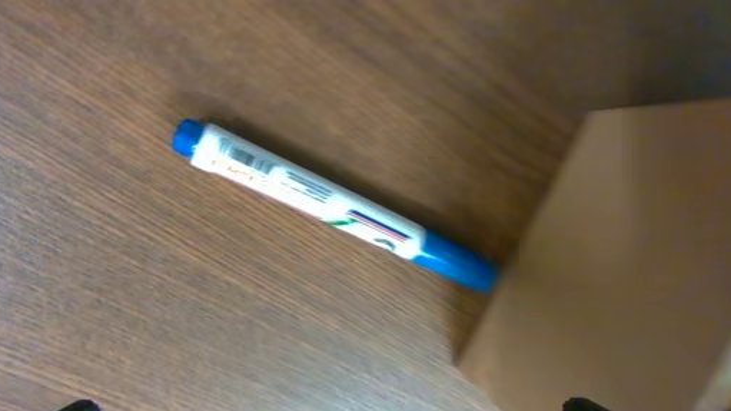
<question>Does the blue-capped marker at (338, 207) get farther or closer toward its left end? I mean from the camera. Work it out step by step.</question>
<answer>Ends: left (176, 131); right (494, 281)
Axis, right to left (right, down, forward): [-0.85, -0.41, -0.32]
Result: closer</answer>
